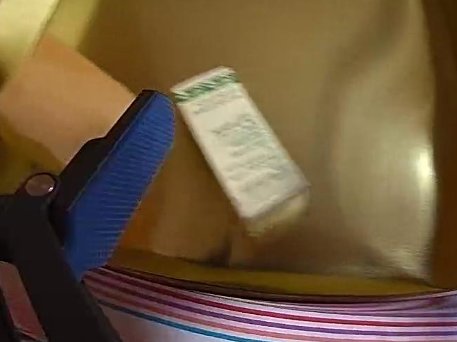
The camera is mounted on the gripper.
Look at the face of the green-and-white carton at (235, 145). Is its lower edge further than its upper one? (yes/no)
no
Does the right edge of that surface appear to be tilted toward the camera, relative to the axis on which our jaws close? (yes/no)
no
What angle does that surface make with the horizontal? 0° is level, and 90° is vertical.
3 degrees
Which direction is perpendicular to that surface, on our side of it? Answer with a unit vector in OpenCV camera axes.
[-0.03, -0.36, -0.93]
